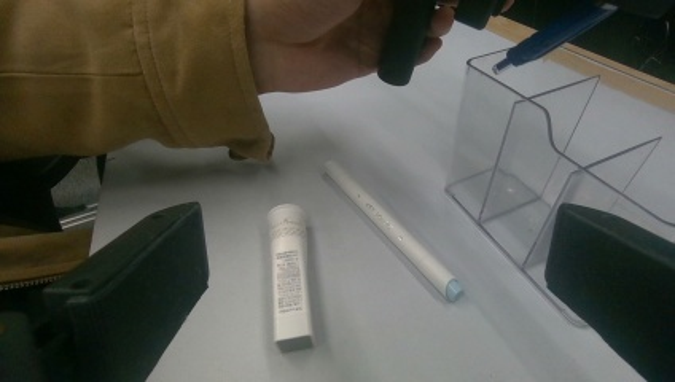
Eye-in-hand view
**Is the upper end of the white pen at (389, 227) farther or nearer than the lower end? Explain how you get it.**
Ends: upper (326, 163); lower (459, 297)
Axis, lower to upper (right, down, forward): x=-0.53, y=-0.56, z=0.64
Result: Farther.

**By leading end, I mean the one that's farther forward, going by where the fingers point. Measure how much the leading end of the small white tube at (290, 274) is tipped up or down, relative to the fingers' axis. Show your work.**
Ends: upper (286, 204); lower (294, 350)
Axis, lower to upper (right, down, forward): x=-0.14, y=-0.71, z=0.69
Fingers: x=0.00, y=-0.31, z=0.95
Result: 28° up.

